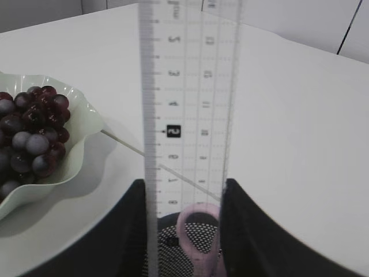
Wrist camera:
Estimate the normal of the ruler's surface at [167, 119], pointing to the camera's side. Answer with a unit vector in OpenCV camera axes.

(0.02, 0.40, -0.91)

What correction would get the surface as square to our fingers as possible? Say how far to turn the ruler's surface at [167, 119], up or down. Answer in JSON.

{"turn": "down", "degrees": 3}

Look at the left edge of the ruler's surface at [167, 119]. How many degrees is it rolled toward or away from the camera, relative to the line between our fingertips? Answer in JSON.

{"direction": "none", "degrees": 0}

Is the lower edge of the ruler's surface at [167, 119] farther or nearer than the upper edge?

Farther

